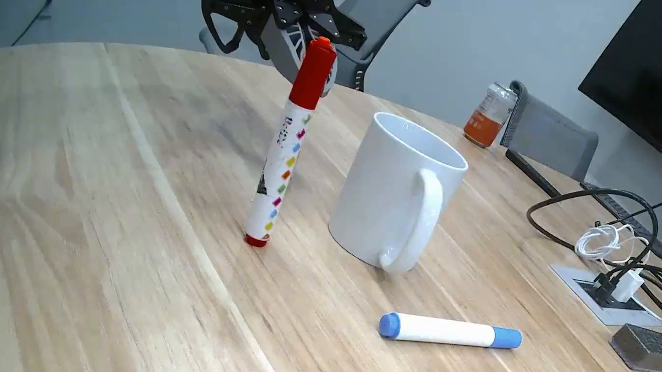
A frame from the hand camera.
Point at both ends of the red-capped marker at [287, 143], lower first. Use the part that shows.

[254, 246] and [329, 39]

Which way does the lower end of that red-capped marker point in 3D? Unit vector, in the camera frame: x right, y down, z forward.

x=-0.37, y=0.88, z=0.28

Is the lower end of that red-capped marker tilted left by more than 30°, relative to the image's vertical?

No

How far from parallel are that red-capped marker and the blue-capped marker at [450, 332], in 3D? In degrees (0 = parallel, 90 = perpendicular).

88°

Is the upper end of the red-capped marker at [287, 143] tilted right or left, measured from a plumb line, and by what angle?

0°

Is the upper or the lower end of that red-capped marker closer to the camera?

Upper

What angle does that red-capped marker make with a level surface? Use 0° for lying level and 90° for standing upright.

86°

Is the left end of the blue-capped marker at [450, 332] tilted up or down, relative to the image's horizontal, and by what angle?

6° up

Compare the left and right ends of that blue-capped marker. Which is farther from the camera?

Right

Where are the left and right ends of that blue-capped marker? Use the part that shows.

[378, 324] and [521, 340]

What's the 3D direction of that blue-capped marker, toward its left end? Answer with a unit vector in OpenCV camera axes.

x=-0.88, y=-0.20, z=-0.42

